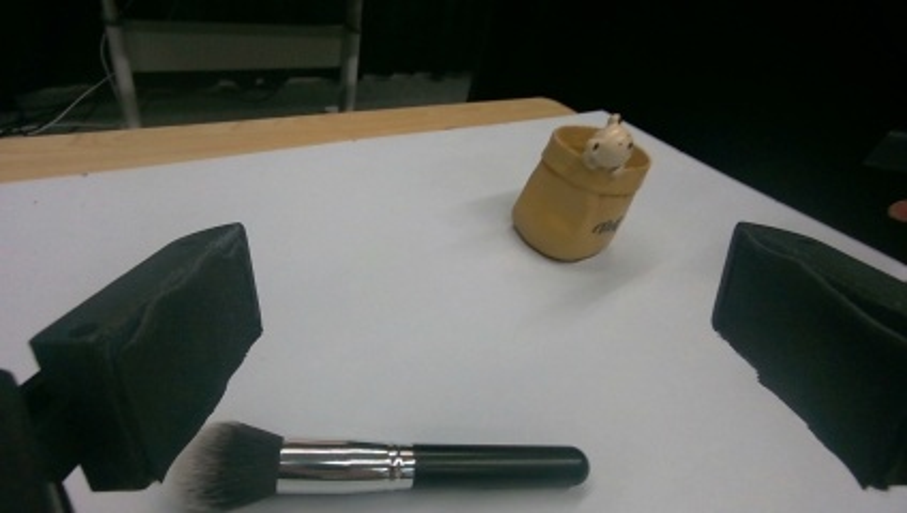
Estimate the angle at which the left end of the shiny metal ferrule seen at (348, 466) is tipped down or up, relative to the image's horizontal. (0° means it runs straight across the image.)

Up by 3°

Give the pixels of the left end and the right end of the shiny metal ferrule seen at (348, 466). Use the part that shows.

(279, 463) and (414, 470)

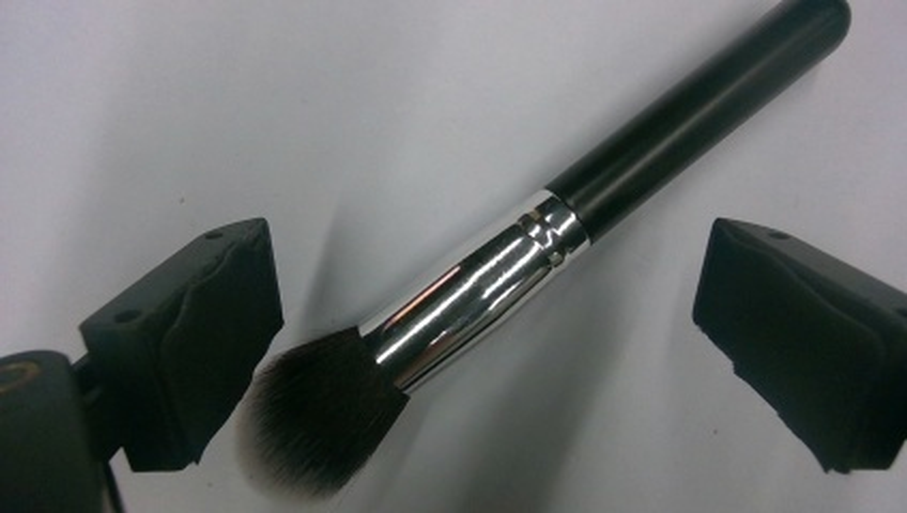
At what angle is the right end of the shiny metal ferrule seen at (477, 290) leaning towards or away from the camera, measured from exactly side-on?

Away by 3°

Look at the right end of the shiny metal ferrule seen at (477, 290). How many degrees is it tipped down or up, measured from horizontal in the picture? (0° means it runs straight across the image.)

Up by 39°

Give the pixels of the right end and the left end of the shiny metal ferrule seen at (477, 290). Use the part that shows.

(572, 212) and (381, 368)

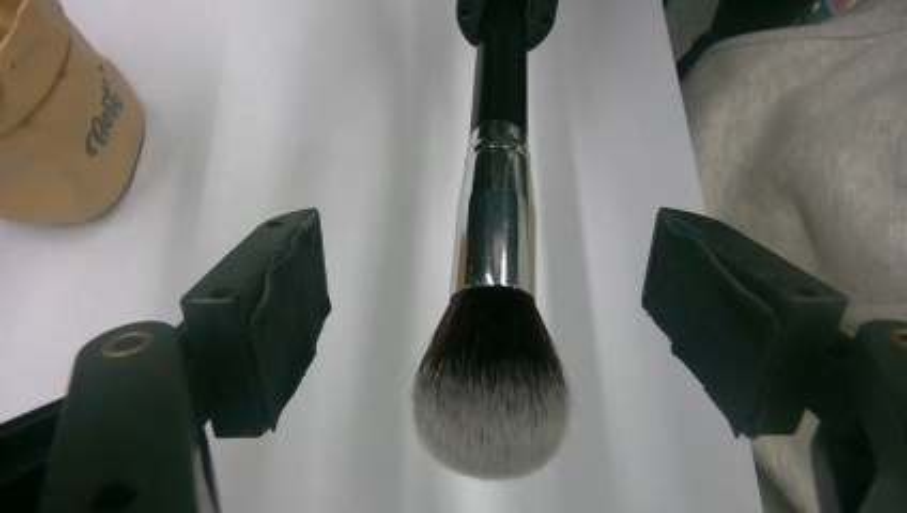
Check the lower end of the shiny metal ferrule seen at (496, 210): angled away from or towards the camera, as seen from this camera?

Towards

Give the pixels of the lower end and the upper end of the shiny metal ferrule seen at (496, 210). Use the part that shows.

(490, 294) and (503, 122)

